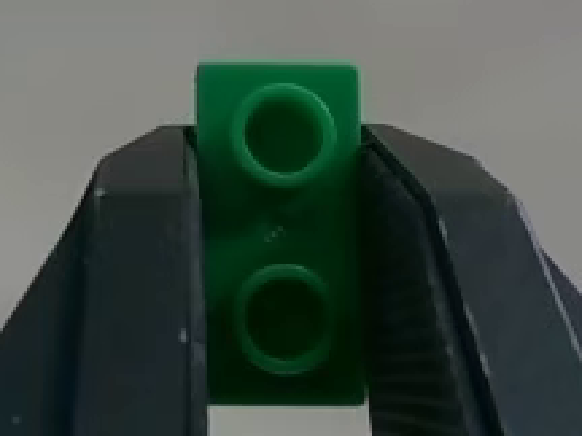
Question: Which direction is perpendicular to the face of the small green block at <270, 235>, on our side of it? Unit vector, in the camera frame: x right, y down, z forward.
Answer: [0.09, -0.06, -0.99]

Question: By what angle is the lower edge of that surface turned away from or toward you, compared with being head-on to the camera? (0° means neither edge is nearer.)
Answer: toward by 3 degrees

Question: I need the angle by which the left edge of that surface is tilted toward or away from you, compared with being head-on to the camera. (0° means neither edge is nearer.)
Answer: toward by 4 degrees

